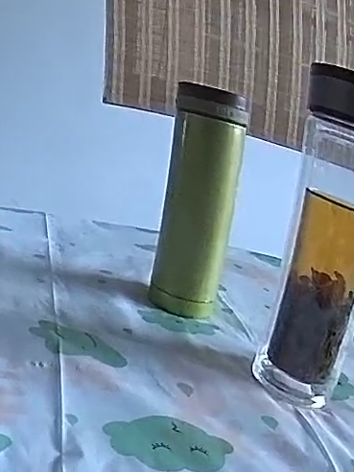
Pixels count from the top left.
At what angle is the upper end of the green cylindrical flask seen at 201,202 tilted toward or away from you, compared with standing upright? Away by 2 deg.
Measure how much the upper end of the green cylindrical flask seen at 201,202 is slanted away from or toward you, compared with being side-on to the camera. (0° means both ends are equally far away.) Toward by 7 deg.
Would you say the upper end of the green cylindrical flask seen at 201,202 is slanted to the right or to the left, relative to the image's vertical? Right.
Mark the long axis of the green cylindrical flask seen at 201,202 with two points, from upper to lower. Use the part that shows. 217,88 and 176,315
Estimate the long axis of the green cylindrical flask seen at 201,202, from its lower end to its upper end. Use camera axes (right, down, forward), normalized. [0.24, -0.95, -0.19]
